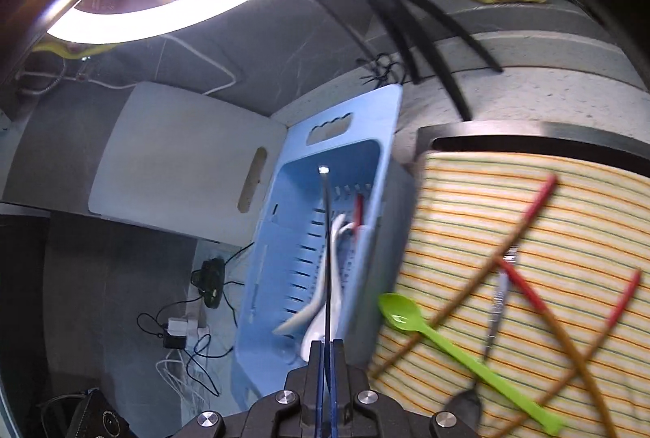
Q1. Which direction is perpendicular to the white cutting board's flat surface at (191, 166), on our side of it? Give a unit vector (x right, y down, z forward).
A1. (0.55, 0.03, -0.83)

